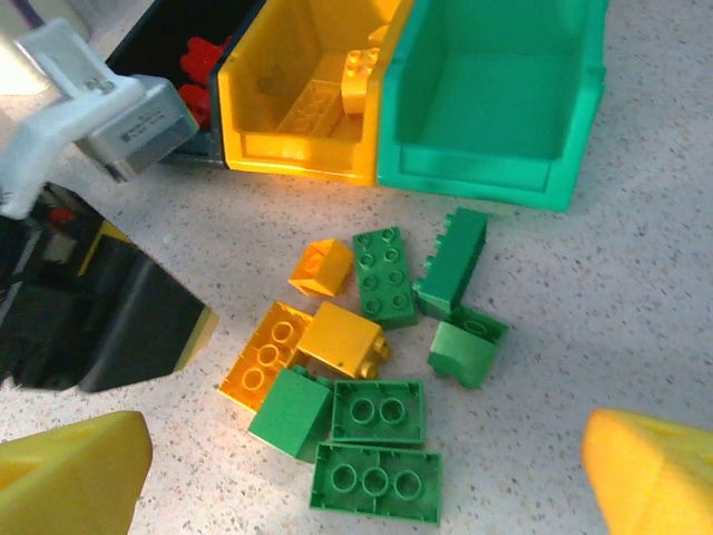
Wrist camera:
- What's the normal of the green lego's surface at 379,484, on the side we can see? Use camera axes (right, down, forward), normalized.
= (-0.17, -0.46, -0.87)
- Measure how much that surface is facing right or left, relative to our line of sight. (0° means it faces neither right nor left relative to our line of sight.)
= 7 degrees left
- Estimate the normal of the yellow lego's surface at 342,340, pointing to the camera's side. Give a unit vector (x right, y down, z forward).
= (-0.21, -0.48, -0.85)
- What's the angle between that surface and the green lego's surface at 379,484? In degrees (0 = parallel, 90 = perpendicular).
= 3 degrees
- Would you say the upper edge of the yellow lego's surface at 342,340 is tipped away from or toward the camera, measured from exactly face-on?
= away from the camera
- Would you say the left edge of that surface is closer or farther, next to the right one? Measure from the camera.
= farther
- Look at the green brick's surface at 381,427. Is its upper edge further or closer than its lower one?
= further
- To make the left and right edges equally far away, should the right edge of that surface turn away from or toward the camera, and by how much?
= turn it 7 degrees away from the camera
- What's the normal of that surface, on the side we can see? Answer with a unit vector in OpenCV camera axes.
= (-0.16, -0.56, -0.81)
